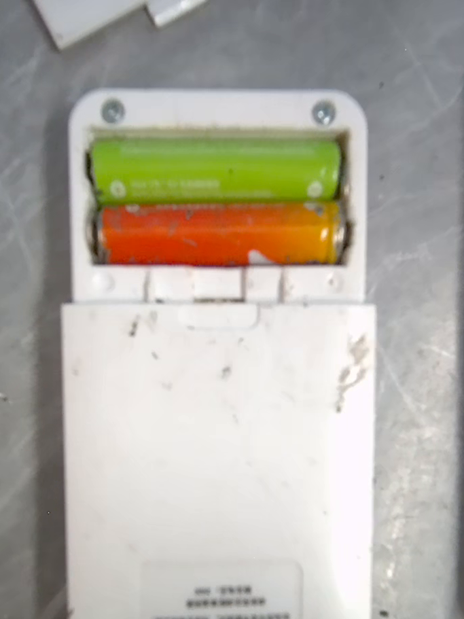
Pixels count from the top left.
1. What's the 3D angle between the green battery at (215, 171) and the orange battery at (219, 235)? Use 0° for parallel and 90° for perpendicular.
1°
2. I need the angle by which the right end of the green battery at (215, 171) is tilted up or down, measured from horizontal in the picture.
up by 1°
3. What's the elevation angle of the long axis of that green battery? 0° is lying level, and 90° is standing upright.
0°
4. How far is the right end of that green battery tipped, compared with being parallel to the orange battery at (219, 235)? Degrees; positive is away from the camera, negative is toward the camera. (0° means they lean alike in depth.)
1
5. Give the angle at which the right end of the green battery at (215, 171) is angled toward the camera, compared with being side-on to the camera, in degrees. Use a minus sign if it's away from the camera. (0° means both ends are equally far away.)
-4
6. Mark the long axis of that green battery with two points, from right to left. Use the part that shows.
(341, 169) and (90, 172)
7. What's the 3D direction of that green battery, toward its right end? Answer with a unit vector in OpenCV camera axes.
[1.00, -0.03, 0.09]
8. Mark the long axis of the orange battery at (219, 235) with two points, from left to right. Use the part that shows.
(93, 237) and (345, 234)
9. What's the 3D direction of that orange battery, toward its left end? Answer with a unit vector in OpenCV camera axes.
[-1.00, 0.02, -0.08]
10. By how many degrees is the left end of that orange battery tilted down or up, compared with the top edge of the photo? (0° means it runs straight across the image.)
down by 1°
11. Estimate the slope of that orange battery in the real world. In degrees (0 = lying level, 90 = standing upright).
1°
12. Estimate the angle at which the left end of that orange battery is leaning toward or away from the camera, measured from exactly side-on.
toward by 3°
